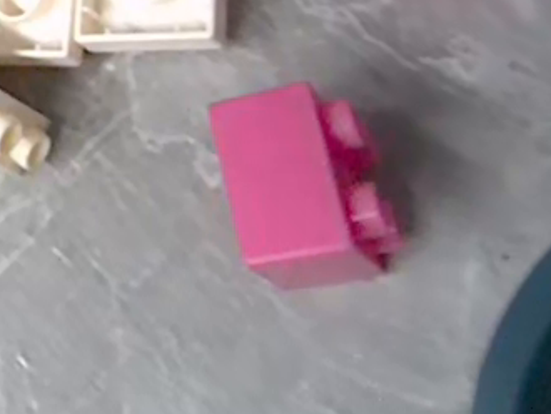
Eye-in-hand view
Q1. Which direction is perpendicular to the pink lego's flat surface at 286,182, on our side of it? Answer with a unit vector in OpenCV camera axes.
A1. [-0.22, -0.16, -0.96]

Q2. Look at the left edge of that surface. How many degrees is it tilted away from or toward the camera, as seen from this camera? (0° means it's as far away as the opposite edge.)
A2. away from the camera by 13°

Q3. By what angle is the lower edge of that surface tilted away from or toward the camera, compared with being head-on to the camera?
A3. toward the camera by 11°

